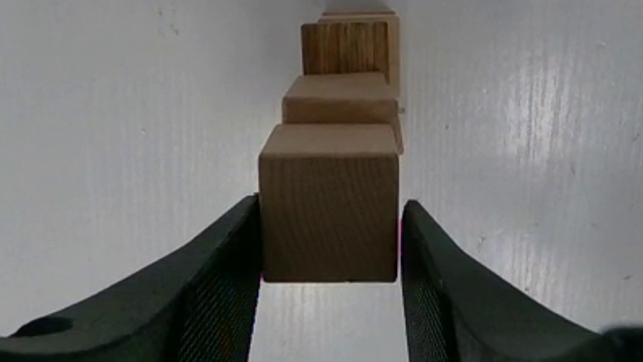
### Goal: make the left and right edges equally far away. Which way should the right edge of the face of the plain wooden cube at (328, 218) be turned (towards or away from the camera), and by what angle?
turn it 2° away from the camera

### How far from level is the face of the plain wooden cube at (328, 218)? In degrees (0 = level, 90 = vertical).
3°

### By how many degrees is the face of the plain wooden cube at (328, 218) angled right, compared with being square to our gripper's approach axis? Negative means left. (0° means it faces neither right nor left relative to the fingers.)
1

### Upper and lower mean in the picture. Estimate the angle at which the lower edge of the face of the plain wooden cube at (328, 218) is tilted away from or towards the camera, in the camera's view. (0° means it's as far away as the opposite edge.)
17° away

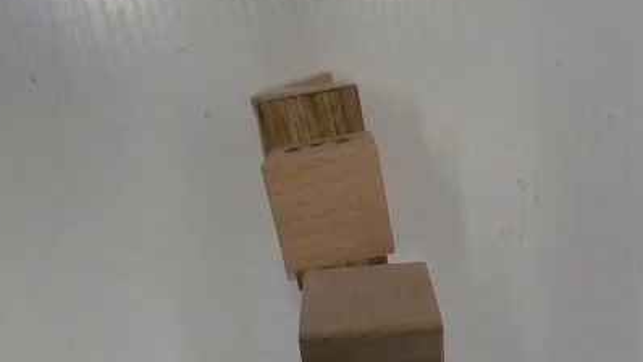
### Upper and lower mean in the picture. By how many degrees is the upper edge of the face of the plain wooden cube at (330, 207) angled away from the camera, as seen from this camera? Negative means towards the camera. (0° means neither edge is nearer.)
-14

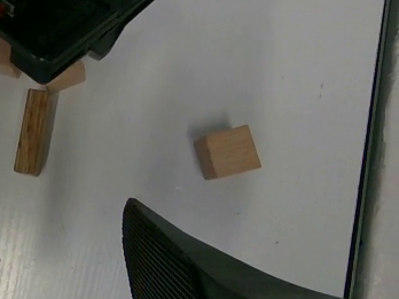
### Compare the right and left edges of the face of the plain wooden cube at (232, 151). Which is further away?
right

